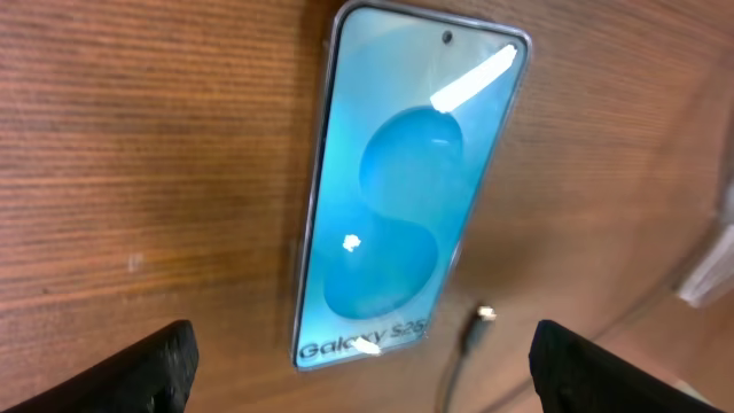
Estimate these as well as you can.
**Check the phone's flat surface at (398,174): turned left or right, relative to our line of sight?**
right

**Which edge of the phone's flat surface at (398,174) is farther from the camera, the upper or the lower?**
lower

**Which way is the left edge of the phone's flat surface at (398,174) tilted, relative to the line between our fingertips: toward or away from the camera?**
toward

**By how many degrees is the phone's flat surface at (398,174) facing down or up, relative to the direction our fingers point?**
7 degrees down

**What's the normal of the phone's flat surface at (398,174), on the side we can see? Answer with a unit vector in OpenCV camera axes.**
(0.41, 0.50, -0.76)

